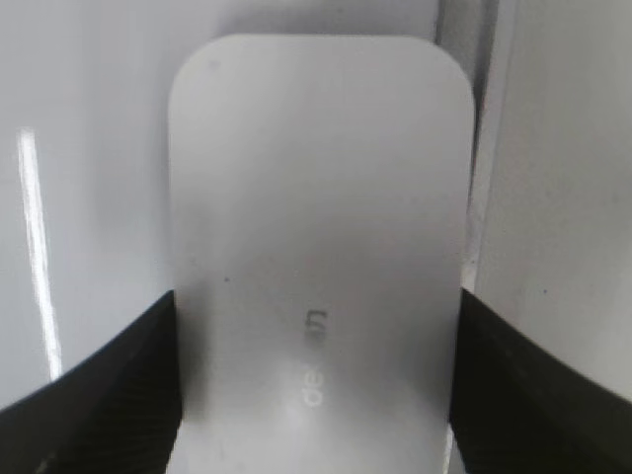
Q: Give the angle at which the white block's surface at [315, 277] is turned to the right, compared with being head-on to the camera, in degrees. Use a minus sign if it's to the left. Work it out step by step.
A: Normal (right, down, forward): [-0.03, 0.22, -0.97]
Result: -2
